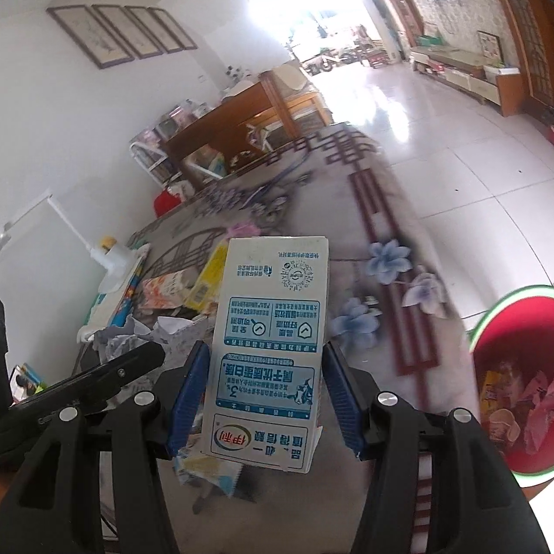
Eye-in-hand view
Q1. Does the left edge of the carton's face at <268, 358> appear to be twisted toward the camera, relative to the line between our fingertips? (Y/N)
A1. N

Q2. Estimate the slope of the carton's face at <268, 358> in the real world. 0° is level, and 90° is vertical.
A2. 26 degrees.

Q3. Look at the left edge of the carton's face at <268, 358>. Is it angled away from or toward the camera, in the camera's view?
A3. Away.

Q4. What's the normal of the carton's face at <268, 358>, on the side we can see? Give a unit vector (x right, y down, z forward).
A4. x=-0.18, y=-0.36, z=-0.91

